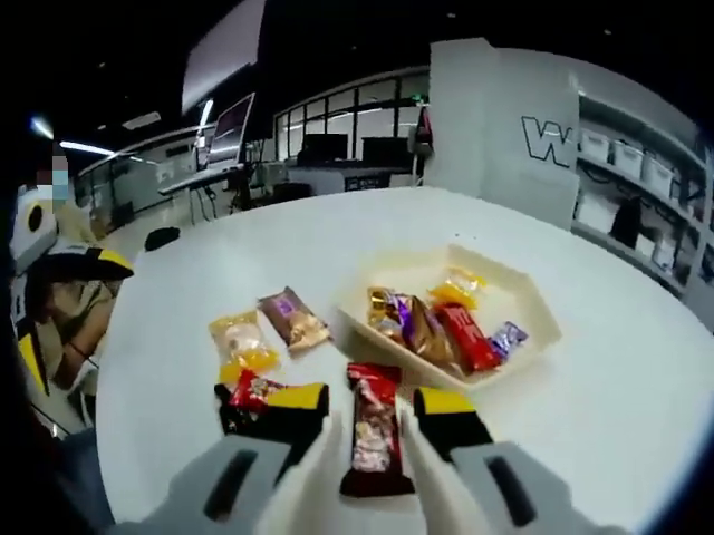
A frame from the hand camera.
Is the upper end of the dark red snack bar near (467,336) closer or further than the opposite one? Further.
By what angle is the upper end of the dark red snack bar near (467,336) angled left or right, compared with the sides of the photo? Left by 33°.
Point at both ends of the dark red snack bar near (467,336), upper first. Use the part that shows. (443,300) and (489,372)
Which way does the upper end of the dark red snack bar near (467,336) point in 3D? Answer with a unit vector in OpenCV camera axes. (-0.12, -0.47, 0.87)
